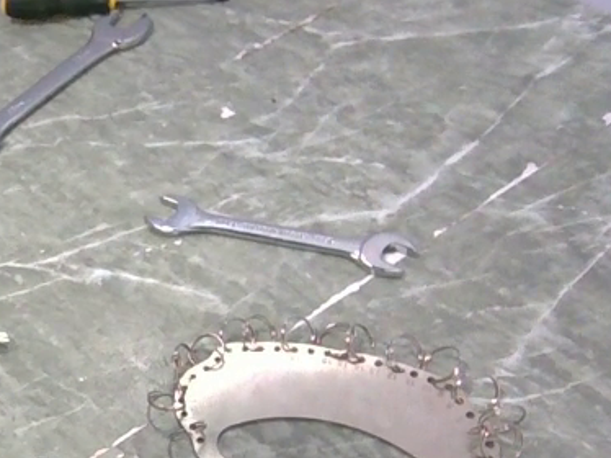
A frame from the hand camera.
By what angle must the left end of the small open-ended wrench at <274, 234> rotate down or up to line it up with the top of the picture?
Turn it down by 10°
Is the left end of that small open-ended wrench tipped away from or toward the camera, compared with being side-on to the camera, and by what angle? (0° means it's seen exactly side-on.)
Away from the camera by 3°
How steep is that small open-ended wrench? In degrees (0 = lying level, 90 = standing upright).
1°
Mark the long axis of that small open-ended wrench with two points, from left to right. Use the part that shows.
<147, 211> and <415, 260>
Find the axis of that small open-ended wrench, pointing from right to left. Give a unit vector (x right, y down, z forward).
(-0.97, -0.22, 0.02)
